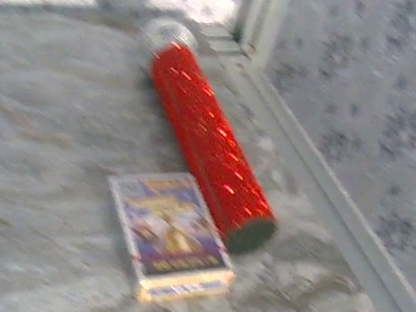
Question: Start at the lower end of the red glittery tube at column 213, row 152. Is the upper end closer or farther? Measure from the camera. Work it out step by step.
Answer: Ends: upper column 163, row 50; lower column 259, row 247
Axis, lower to upper (right, down, forward): x=-0.33, y=-0.67, z=0.67
Result: farther

